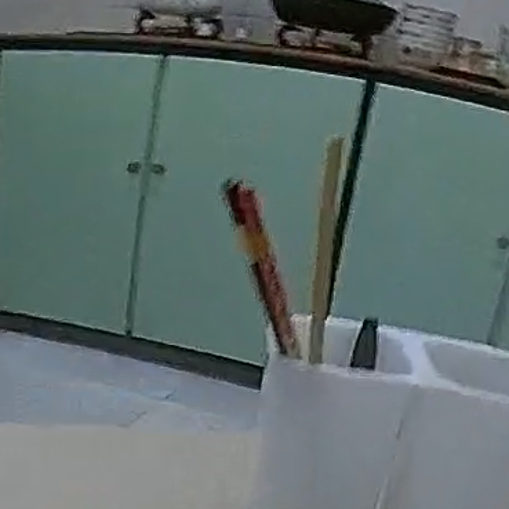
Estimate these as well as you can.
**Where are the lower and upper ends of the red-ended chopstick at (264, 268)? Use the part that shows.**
(292, 358) and (235, 178)

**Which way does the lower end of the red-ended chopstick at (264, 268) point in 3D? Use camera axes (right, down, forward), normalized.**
x=0.25, y=0.79, z=0.57

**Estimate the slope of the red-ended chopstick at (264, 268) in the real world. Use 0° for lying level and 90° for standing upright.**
59°

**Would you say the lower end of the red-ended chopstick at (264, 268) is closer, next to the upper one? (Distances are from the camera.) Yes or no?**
No

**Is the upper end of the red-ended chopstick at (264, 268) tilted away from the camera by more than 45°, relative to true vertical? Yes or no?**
No

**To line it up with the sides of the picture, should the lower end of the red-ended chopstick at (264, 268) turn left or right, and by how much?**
Turn it left by 18°

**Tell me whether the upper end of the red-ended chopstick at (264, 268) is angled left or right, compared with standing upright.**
Left

